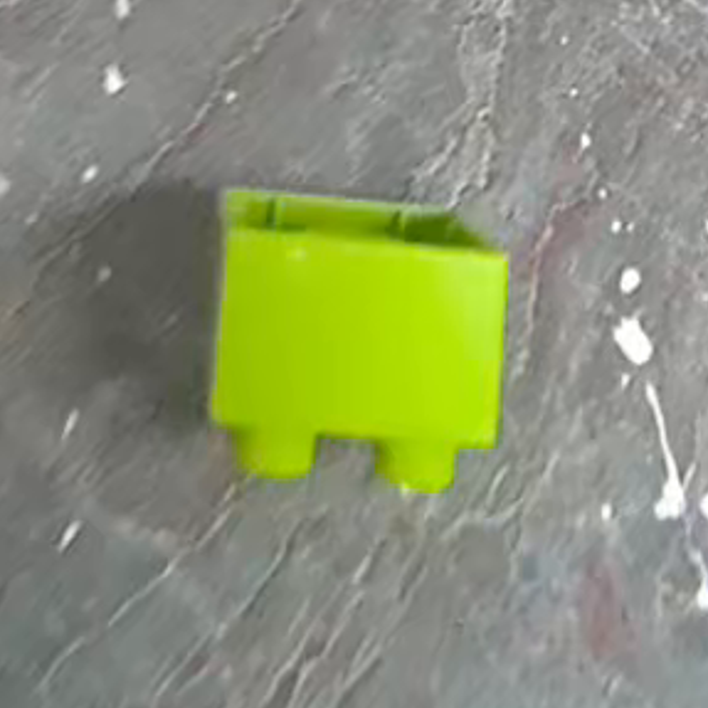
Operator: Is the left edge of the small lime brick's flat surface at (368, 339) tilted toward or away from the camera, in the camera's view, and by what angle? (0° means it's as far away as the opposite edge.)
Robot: Toward by 2 degrees
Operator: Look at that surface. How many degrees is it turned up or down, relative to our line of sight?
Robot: Down by 17 degrees
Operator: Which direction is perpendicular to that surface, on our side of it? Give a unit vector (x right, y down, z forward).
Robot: x=0.02, y=0.30, z=-0.95
